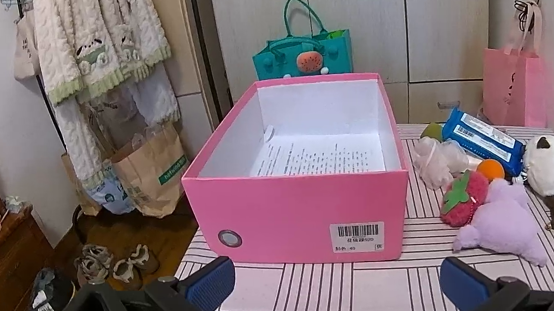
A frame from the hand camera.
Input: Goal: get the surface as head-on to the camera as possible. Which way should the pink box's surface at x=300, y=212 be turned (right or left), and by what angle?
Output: Turn it 10° right
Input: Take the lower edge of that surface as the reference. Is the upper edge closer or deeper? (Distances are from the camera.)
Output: Closer
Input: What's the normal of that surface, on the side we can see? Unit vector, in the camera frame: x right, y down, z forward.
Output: (-0.19, 0.52, -0.83)
